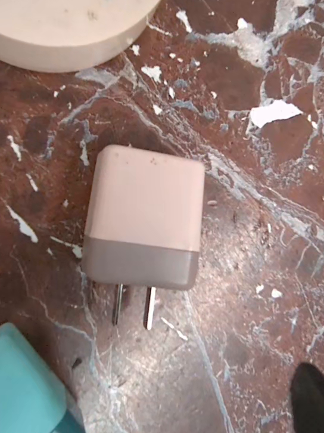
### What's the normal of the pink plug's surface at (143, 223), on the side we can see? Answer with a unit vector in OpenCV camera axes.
(0.28, 0.01, -0.96)

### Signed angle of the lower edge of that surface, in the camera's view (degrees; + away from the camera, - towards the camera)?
2

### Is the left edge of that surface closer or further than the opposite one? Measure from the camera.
Closer

